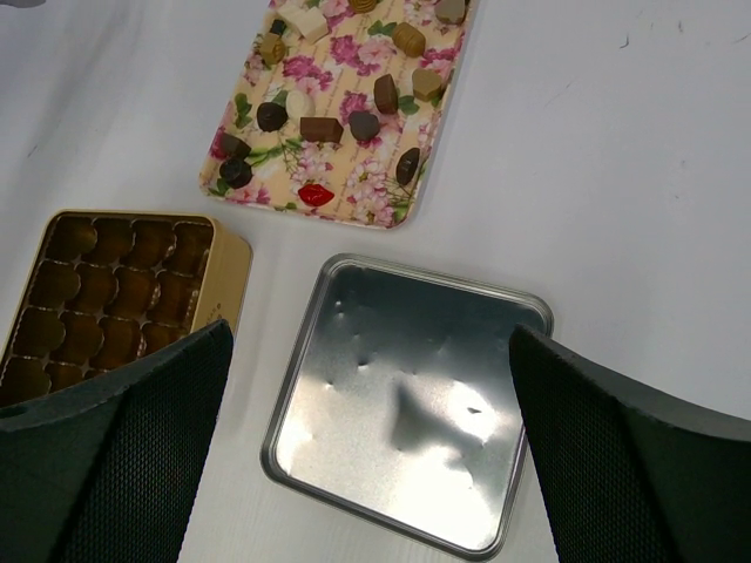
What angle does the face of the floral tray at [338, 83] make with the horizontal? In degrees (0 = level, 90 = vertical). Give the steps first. Normal (right, down, forward): [-0.25, -0.26, -0.93]
Up: [-0.25, -0.27, -0.93]
Result: 1 degree
